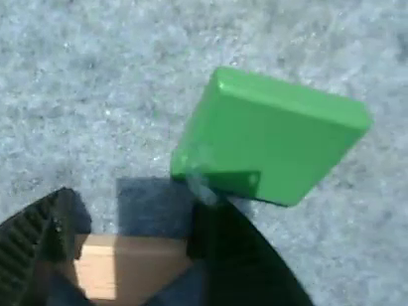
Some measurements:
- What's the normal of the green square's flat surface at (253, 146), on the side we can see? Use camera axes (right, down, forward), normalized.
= (0.05, 0.63, -0.78)
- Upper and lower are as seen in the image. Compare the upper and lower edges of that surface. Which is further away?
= lower
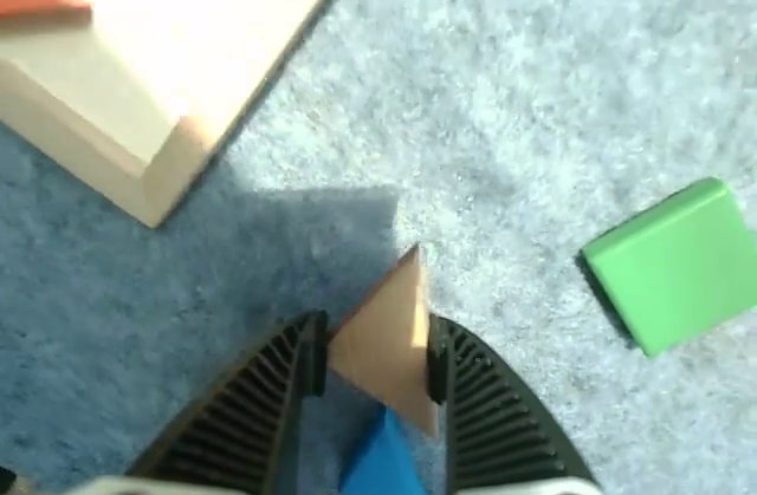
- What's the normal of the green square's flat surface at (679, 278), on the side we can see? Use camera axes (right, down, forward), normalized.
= (-0.01, 0.41, -0.91)
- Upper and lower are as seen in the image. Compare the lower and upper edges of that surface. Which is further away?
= lower
